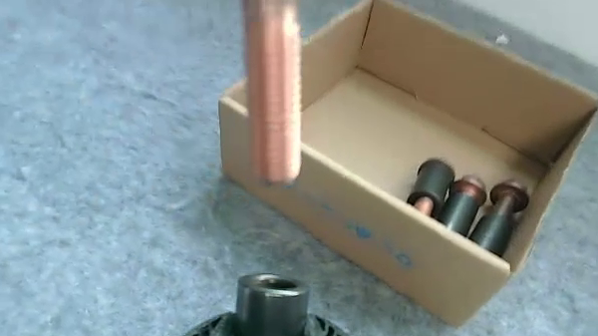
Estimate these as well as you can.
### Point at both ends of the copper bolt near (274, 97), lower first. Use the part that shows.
(277, 183) and (271, 0)

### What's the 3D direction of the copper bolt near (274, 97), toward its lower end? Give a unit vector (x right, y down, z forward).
(0.01, 0.94, 0.34)

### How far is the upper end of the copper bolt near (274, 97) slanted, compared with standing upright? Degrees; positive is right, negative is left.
-7

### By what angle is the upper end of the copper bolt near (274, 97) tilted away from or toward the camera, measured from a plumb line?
25 deg away from the camera

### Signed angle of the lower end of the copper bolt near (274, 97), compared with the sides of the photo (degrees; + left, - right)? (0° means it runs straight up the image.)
-2

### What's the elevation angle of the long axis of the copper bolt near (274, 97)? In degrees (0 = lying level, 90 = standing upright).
64 deg

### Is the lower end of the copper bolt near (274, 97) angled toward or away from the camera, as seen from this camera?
away from the camera

